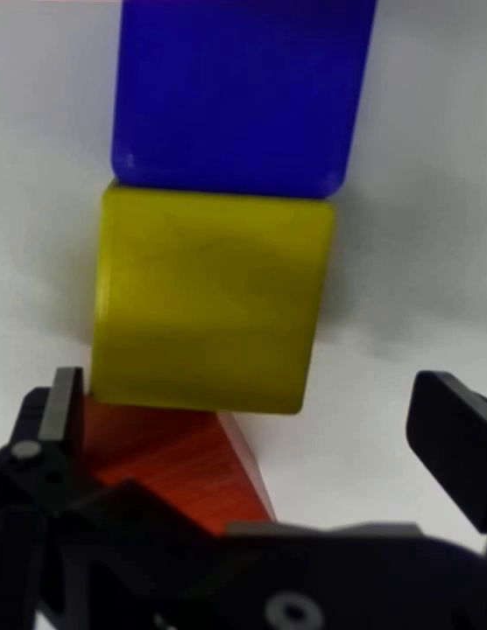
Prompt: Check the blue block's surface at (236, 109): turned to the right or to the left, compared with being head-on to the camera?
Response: right

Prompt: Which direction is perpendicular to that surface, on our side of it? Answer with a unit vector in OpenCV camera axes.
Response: (0.15, 0.32, -0.93)

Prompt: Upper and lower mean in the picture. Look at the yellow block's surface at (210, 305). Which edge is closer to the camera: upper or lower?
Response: upper

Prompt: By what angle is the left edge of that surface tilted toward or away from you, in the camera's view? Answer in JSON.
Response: {"direction": "toward", "degrees": 6}

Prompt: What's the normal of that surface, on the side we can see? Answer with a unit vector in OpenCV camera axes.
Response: (0.15, 0.29, -0.95)

